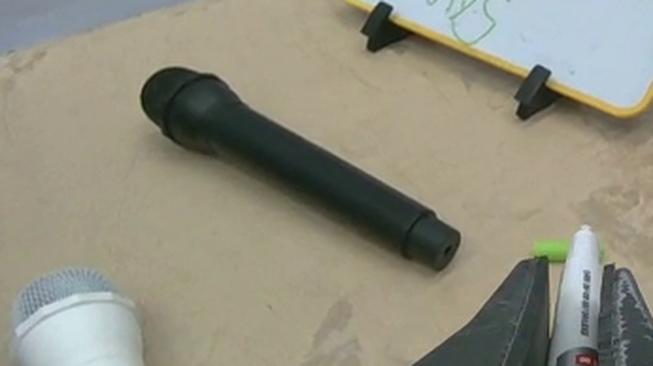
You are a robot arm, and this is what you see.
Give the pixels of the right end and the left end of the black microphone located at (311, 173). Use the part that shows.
(455, 252) and (146, 82)
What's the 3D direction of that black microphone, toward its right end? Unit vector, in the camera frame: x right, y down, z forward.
x=0.72, y=0.42, z=-0.55
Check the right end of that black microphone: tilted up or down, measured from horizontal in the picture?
Down
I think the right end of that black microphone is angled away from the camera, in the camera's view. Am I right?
No
